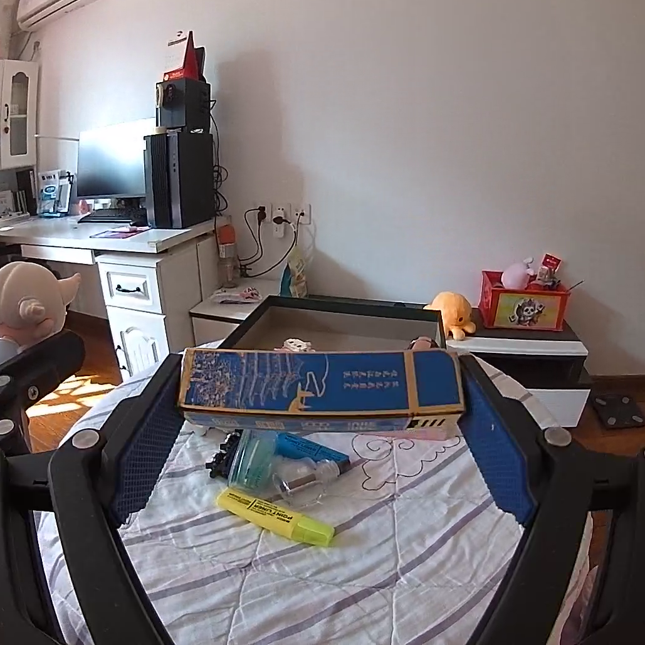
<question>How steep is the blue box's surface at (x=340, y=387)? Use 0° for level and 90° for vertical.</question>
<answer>31 degrees</answer>
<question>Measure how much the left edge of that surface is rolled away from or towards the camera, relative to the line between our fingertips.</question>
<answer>Away by 1 degree</answer>
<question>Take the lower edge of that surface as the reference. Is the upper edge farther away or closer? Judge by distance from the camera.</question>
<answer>Farther away</answer>
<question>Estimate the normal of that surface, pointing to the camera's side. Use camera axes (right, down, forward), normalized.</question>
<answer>x=-0.01, y=-0.56, z=-0.83</answer>
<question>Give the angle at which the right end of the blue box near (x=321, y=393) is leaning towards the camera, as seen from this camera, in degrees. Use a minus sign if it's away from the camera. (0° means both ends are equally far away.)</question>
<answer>1</answer>
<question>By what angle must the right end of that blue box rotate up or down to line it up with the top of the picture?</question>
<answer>0 degrees</answer>
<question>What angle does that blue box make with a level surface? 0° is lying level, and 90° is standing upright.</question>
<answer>1 degree</answer>
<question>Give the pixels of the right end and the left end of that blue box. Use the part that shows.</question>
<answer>(x=462, y=388) and (x=179, y=386)</answer>
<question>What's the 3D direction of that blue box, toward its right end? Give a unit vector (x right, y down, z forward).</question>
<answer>x=1.00, y=0.01, z=-0.01</answer>
